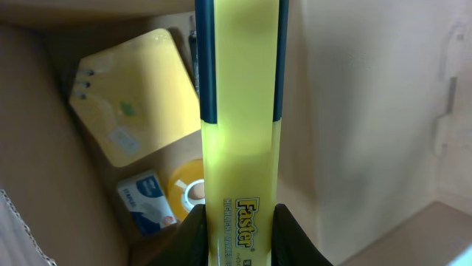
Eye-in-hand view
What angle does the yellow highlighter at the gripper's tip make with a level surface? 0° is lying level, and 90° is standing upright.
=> 4 degrees
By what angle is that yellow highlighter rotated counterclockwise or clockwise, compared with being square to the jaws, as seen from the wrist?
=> 2 degrees counterclockwise
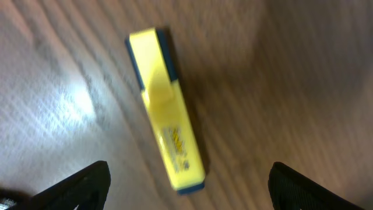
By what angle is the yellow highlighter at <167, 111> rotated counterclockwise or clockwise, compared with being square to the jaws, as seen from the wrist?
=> 16 degrees counterclockwise
